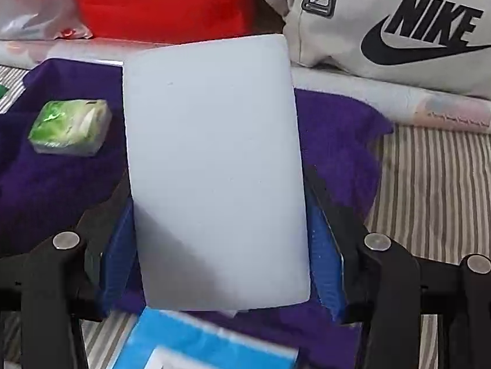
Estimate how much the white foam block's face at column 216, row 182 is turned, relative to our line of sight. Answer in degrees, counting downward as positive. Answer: 3
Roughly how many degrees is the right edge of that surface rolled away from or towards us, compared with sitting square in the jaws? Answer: 3 deg towards us
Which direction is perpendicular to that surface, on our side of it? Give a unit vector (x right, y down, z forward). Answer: x=0.01, y=0.06, z=-1.00
